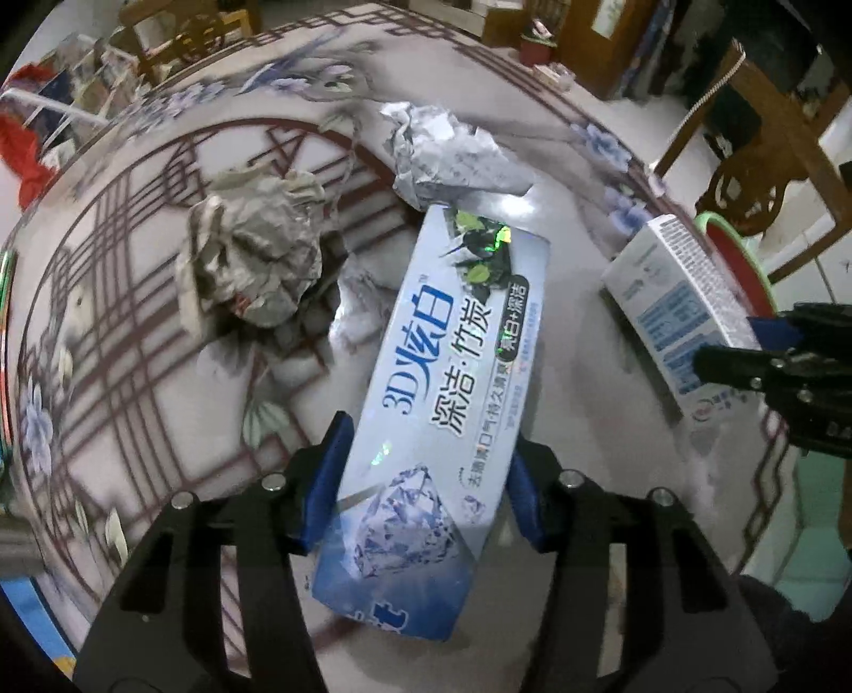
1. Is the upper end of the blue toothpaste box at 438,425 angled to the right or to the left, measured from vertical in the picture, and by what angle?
right by 14°
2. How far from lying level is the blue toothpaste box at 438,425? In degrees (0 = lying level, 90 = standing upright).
1°
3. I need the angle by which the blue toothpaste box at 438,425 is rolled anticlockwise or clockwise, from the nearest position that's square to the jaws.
clockwise by 16°
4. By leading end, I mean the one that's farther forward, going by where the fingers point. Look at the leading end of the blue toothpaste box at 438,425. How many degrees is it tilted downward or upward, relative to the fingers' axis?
up by 57°
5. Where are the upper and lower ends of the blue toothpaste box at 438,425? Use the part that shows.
484,214 and 383,628
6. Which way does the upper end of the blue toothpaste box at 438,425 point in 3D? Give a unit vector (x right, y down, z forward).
[0.24, -0.94, 0.26]
